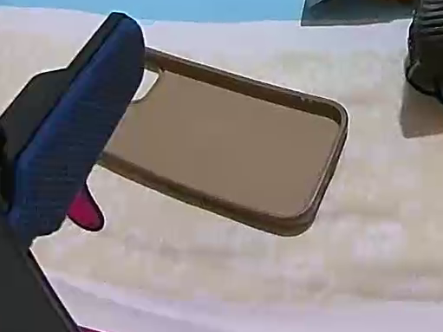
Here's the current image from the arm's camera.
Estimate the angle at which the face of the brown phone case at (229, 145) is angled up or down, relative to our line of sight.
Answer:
Up by 35°.
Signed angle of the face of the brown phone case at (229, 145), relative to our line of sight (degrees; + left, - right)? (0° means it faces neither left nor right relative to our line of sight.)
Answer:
13
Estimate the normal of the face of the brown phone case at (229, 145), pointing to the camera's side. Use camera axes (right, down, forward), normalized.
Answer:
[-0.21, -0.53, -0.82]
